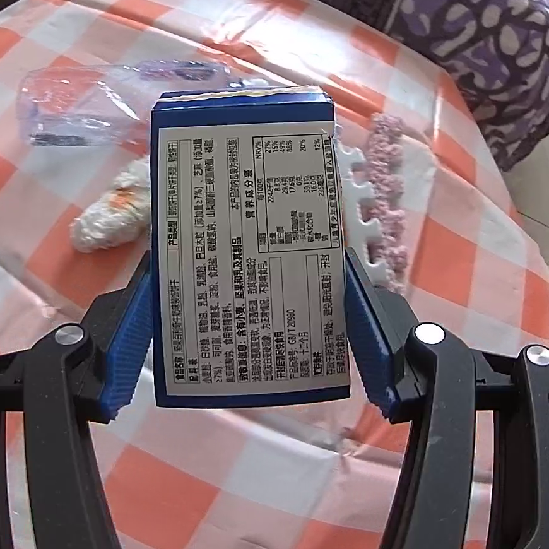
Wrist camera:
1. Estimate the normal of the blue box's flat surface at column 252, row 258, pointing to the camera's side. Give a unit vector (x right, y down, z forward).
x=0.09, y=0.02, z=-1.00
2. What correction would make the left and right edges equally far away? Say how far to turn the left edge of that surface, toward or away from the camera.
turn it 2° away from the camera
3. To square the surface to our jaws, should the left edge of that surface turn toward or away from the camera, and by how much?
turn it 1° away from the camera
